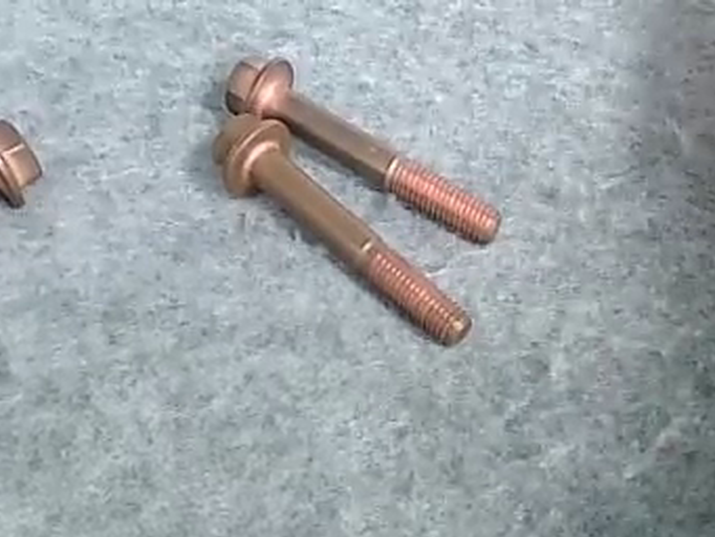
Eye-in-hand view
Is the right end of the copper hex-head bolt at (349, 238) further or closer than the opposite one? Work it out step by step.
Ends: right (463, 337); left (223, 129)
Axis, left to right (right, down, forward): x=0.70, y=0.60, z=-0.38
Result: Closer.

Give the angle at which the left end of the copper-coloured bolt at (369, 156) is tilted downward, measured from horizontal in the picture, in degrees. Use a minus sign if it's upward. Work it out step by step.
Ends: left (232, 70); right (495, 235)
Result: -32

